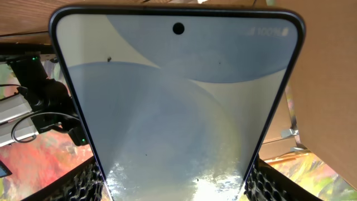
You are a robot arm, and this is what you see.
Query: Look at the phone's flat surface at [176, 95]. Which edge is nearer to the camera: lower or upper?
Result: upper
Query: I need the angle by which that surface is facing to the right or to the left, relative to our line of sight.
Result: 1° left
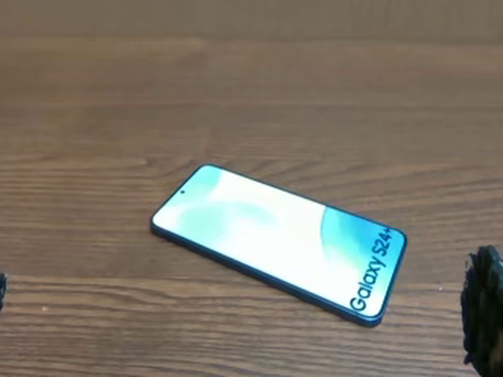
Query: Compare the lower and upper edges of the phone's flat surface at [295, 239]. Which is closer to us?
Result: lower
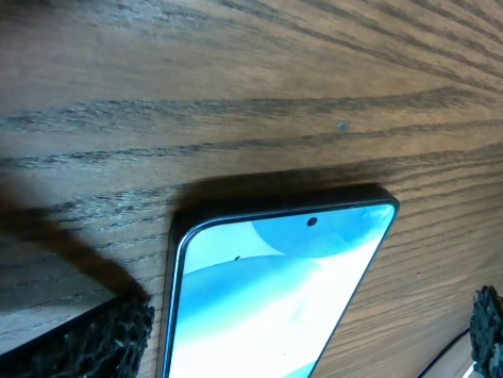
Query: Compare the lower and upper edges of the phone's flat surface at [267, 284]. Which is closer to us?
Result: upper
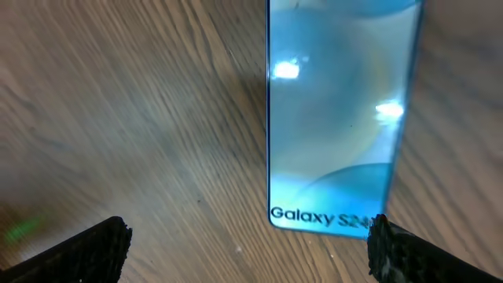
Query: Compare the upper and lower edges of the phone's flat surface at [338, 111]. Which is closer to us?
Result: upper
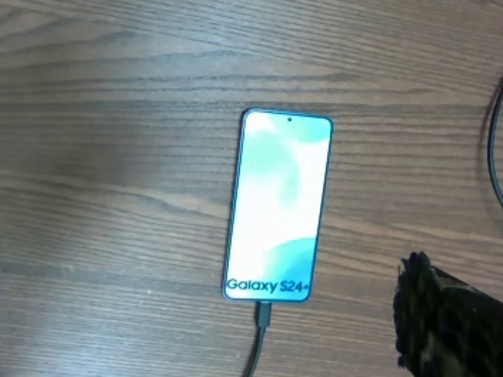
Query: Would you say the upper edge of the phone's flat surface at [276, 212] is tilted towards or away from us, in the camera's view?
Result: towards
